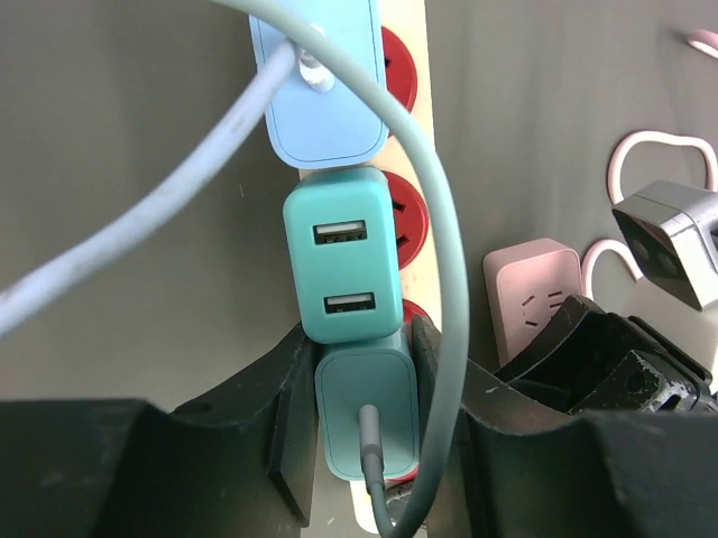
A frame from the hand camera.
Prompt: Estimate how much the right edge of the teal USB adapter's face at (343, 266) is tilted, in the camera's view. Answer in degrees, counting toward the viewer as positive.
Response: 4

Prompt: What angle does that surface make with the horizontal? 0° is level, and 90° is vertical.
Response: 36 degrees

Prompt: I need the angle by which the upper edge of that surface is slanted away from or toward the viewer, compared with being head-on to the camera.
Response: 15 degrees toward

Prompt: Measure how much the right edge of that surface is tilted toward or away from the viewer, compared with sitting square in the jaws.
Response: 1 degree toward

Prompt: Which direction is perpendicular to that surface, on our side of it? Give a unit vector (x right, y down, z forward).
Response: [-0.04, 0.26, -0.96]

